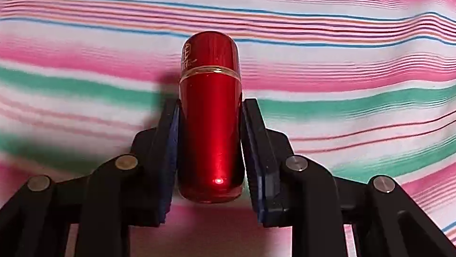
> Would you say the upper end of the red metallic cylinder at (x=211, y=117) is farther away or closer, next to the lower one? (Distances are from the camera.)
Farther away.
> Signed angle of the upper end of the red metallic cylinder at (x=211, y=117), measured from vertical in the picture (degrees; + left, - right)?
1
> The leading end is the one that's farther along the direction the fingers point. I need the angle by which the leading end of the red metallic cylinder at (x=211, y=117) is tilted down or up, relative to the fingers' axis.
Up by 41 degrees.
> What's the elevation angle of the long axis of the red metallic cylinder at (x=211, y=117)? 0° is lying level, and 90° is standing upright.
10 degrees.
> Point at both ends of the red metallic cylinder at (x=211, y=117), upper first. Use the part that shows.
(x=209, y=30) and (x=212, y=203)
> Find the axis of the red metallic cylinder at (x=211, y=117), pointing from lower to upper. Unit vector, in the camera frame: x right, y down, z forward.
[-0.04, -0.96, 0.26]
